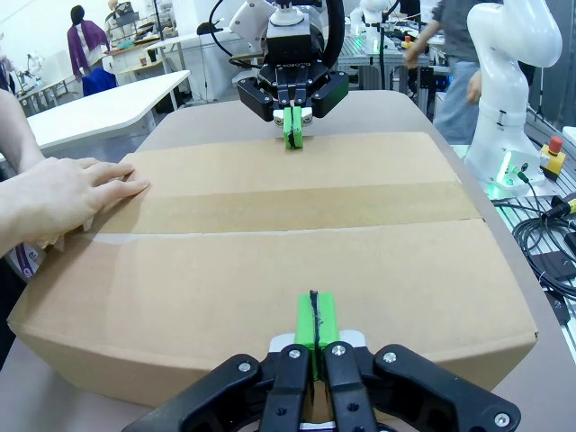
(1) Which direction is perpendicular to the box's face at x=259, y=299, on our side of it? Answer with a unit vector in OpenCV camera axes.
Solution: (-0.10, -0.81, -0.58)
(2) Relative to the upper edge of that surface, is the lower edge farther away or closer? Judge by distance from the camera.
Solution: closer
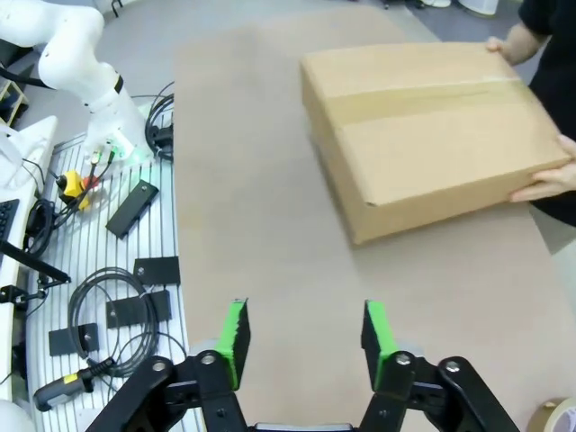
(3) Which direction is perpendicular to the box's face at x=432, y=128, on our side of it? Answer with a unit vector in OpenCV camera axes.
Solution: (-0.05, -0.39, -0.92)
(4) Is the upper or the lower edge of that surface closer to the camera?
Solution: the lower edge
